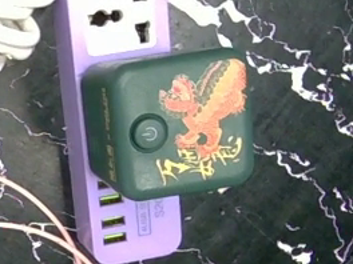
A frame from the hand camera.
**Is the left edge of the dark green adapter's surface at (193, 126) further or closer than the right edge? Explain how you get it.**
Normal (right, down, forward): [0.36, 0.11, -0.93]
Result: Closer.

